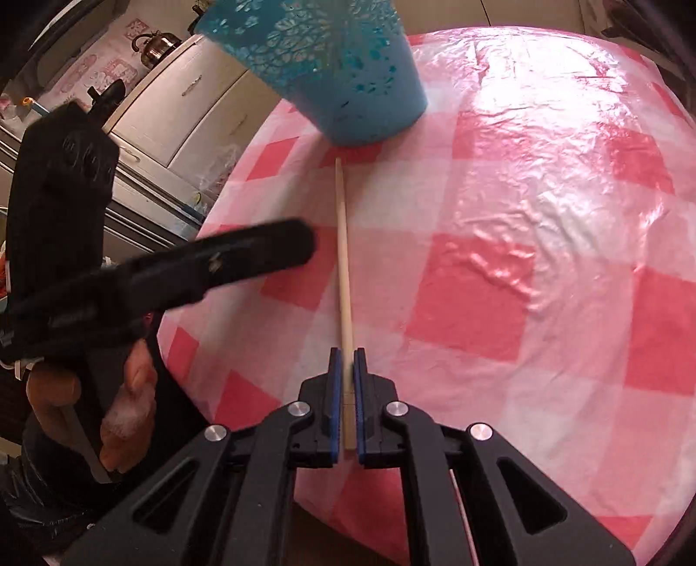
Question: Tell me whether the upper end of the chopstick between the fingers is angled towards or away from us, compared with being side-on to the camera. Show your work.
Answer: Ends: upper (339, 157); lower (351, 450)
Axis, lower to upper (right, down, forward): [-0.04, -0.89, 0.44]
Result: away from us

